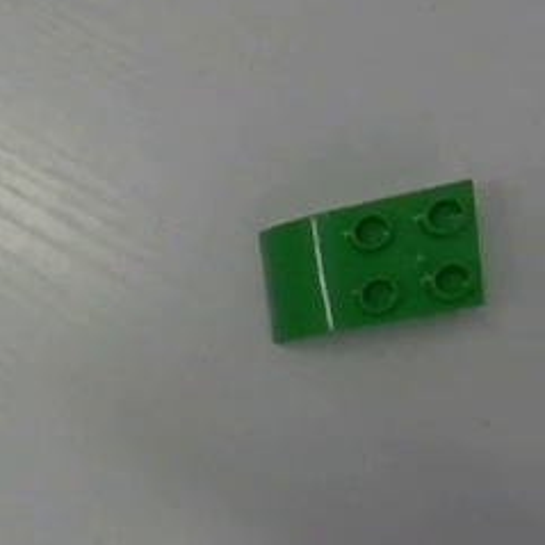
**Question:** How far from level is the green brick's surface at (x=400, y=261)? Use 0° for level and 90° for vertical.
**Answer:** 3°

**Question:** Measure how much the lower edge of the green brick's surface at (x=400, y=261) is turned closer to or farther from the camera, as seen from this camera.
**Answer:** 3° closer

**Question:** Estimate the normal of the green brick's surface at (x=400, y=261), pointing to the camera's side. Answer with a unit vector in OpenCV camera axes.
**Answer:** (0.05, -0.05, -1.00)

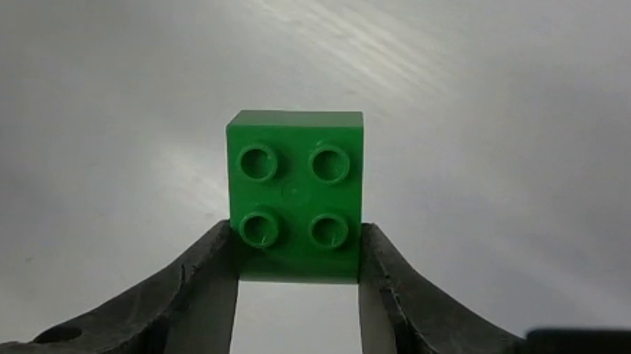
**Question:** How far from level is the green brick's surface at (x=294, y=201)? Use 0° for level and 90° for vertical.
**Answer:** 16°

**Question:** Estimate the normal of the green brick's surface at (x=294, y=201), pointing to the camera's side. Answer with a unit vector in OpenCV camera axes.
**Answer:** (-0.09, 0.26, -0.96)

